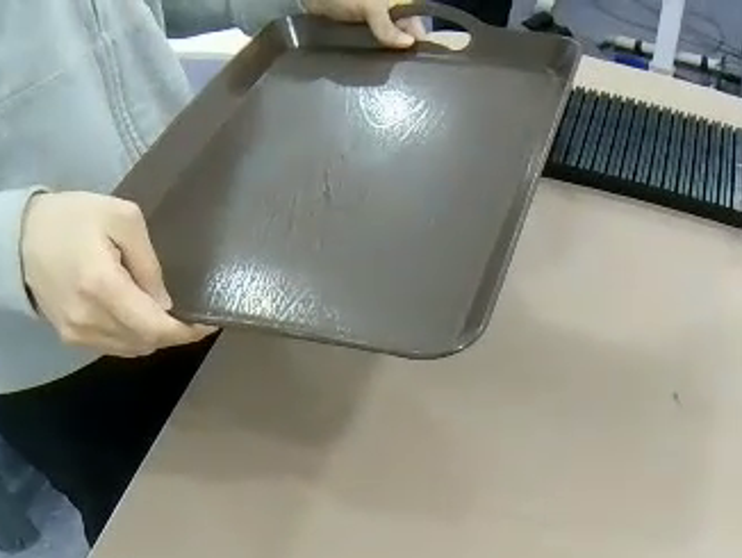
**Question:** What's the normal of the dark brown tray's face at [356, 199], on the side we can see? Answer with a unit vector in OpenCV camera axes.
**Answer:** x=-0.16, y=-0.71, z=-0.69

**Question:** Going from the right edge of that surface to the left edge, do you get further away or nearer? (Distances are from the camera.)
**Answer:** Further away

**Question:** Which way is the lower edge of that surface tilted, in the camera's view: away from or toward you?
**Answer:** Toward me

